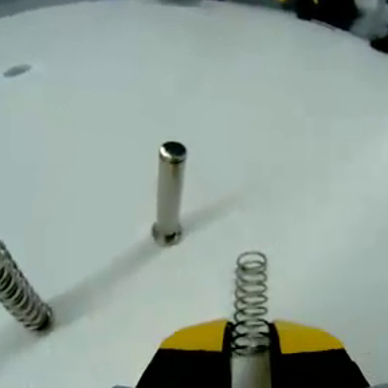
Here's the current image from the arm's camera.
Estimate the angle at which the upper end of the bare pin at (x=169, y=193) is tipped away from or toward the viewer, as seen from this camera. toward the viewer by 48°
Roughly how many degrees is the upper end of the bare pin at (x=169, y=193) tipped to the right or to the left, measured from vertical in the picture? to the right by 4°
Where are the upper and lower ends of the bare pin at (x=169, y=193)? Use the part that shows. (x=173, y=141) and (x=167, y=245)
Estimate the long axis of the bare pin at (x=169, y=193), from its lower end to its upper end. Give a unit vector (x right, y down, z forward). x=0.11, y=-0.69, z=-0.72
